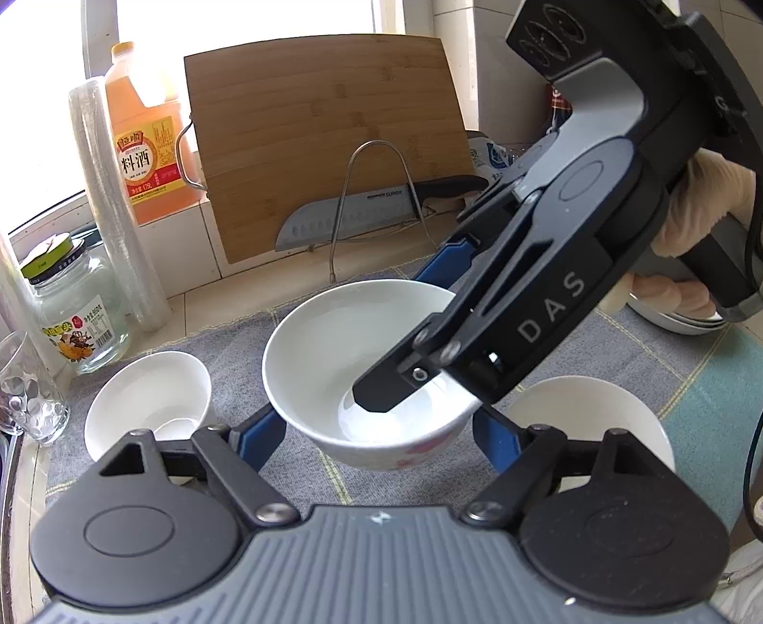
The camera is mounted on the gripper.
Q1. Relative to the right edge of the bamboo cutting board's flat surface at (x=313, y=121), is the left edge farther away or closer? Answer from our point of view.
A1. Closer.

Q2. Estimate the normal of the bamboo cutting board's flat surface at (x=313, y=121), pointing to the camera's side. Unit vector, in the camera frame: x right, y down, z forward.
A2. (0.46, 0.19, -0.87)

